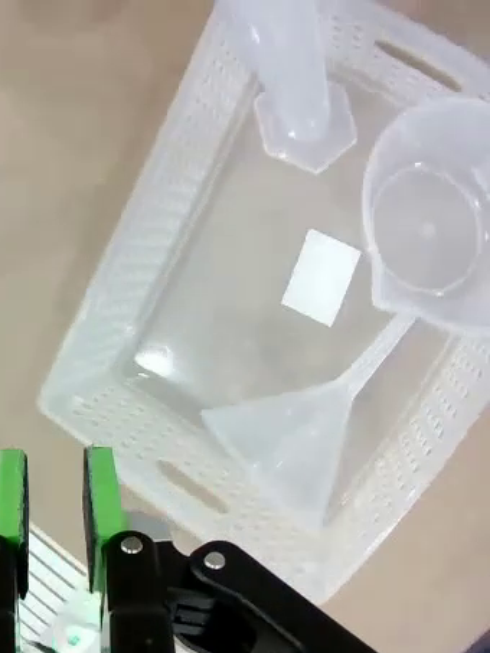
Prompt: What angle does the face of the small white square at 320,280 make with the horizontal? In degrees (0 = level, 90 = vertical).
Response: 0°

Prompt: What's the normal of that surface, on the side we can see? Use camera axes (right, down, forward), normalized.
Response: (-0.16, 0.13, -0.98)

